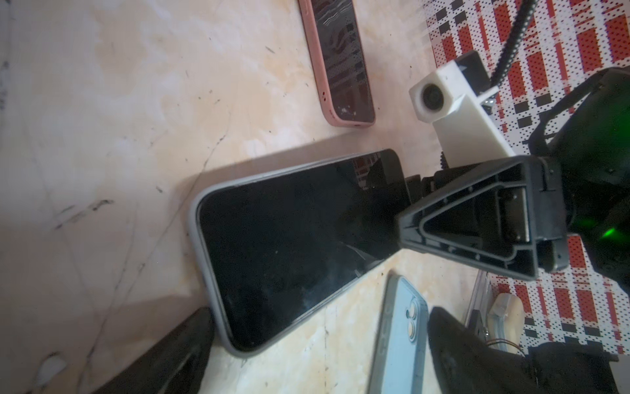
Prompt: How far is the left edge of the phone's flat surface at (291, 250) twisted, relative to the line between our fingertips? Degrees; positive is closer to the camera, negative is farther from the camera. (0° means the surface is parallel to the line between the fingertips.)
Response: 37

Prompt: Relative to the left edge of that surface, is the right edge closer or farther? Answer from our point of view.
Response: farther

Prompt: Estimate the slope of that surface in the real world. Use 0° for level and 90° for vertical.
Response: 8 degrees

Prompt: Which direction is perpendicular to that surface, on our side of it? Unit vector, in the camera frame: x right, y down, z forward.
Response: [0.59, -0.17, -0.79]

